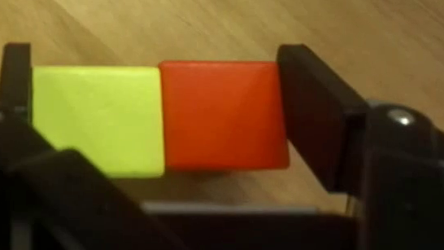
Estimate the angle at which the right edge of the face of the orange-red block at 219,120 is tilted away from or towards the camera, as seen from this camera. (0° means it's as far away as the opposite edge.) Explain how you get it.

Normal (right, down, forward): [0.28, -0.01, -0.96]
Result: away by 16°

